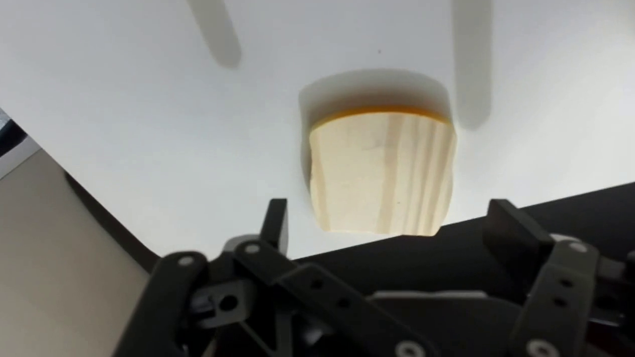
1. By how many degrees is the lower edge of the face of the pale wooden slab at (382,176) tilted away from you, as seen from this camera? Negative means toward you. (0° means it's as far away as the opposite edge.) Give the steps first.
Normal (right, down, forward): (-0.08, 0.63, -0.77)
Result: 39
